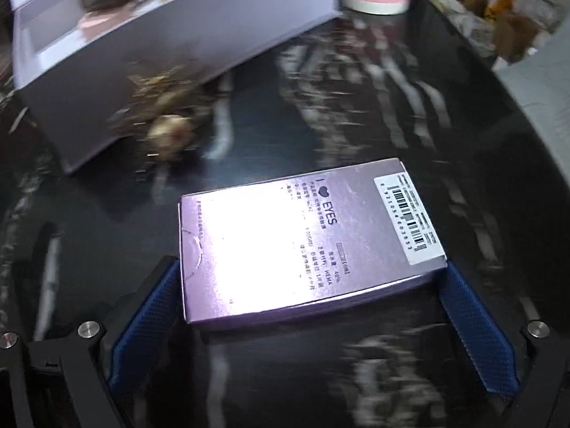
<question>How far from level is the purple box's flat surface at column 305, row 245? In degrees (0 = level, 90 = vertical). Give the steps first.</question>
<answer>Normal (right, down, forward): x=-0.06, y=-0.49, z=-0.87
Up: x=-0.07, y=-0.49, z=-0.87
Result: 1 degree.</answer>
